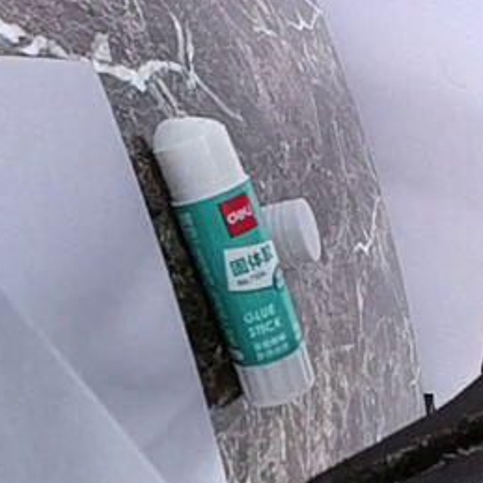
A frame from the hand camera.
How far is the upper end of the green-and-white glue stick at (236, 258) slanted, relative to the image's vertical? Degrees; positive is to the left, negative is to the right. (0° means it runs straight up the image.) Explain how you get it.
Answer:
Ends: upper (180, 114); lower (282, 404)
Result: 19
